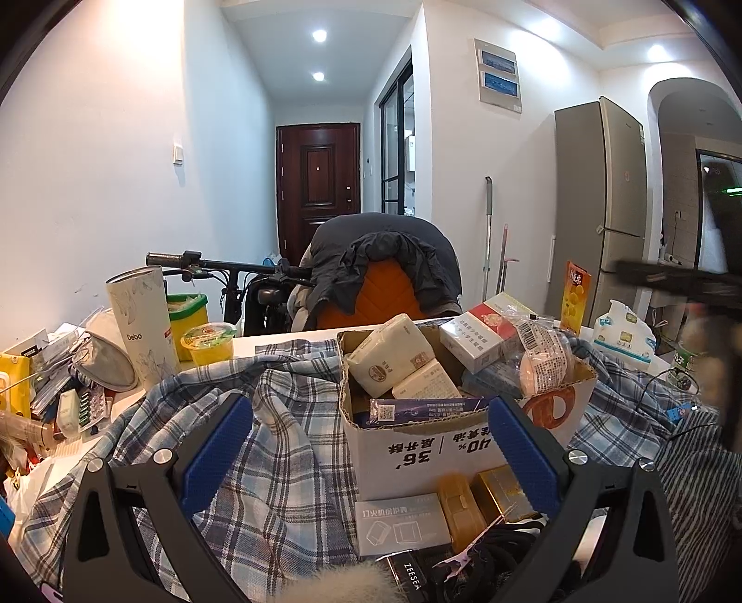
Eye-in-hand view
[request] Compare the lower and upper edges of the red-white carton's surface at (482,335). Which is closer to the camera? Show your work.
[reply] Normal (right, down, forward): [-0.32, -0.79, -0.53]
Result: the lower edge
